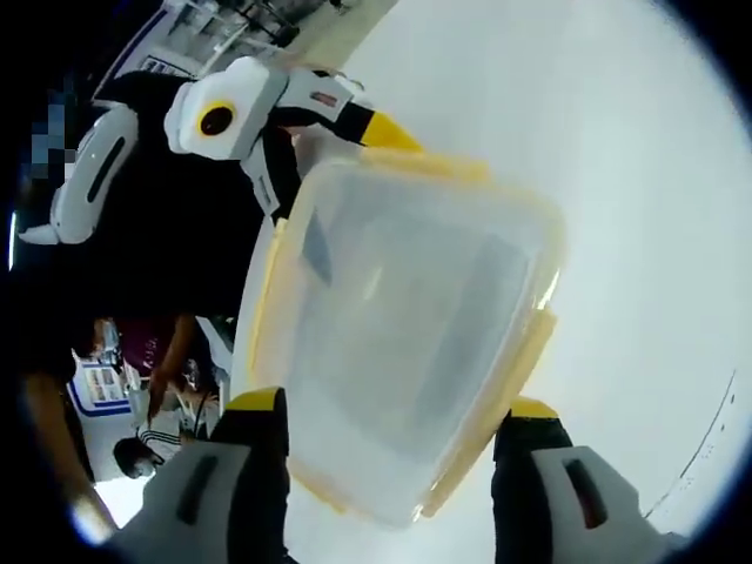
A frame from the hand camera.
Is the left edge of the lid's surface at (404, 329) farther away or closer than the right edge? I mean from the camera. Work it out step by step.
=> Normal (right, down, forward): x=-0.46, y=-0.07, z=-0.89
Result: Farther away.
